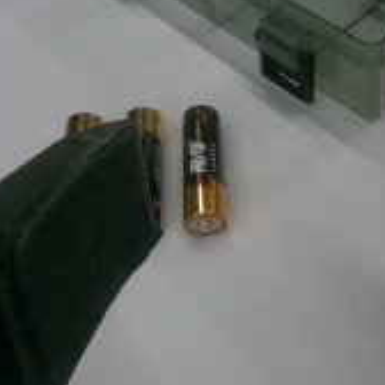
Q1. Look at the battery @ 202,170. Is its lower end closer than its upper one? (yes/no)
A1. Yes

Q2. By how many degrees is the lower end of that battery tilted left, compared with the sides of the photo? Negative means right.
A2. -2

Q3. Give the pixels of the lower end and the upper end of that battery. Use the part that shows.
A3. 205,235 and 200,106

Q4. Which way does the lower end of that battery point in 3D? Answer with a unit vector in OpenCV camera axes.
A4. x=0.03, y=0.85, z=-0.53

